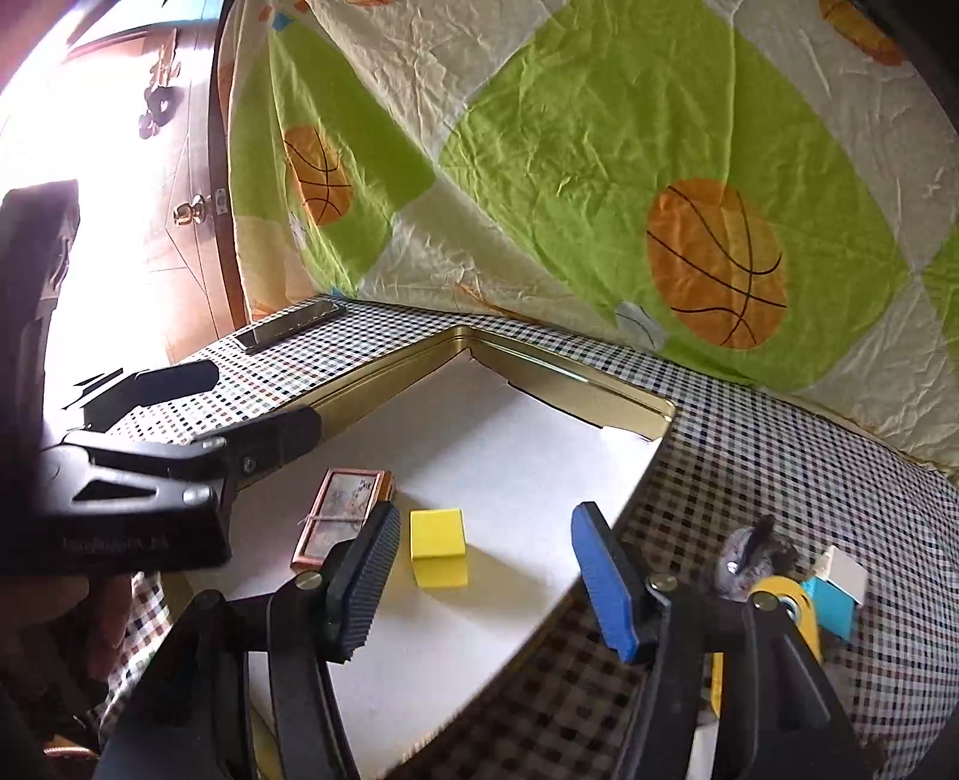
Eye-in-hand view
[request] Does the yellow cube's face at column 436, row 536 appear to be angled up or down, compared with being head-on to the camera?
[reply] up
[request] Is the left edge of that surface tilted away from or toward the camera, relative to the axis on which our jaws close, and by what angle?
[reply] toward the camera by 1°
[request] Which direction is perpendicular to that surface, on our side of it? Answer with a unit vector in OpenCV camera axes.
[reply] (0.01, -0.86, -0.51)
